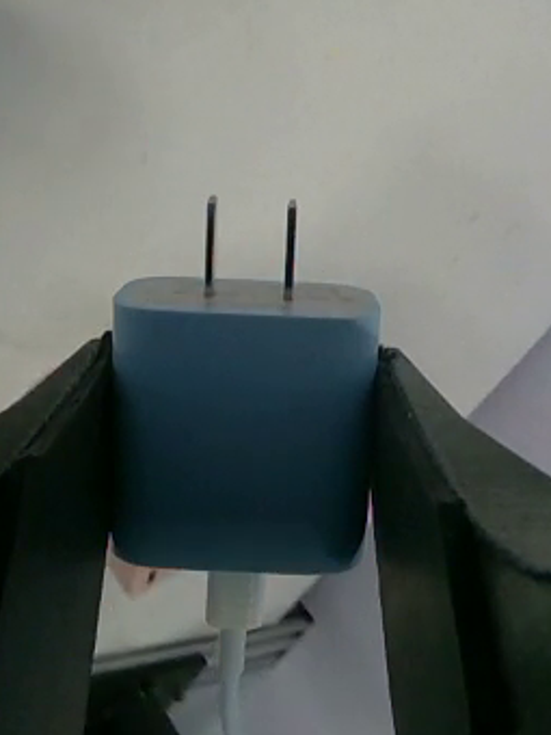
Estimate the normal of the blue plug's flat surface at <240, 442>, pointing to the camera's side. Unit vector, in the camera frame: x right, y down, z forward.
x=-0.01, y=0.33, z=-0.94
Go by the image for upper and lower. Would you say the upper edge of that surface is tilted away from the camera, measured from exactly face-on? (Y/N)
N
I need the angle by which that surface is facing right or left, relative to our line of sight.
3 degrees left
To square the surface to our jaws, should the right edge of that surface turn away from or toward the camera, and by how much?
Turn it 1 degree toward the camera
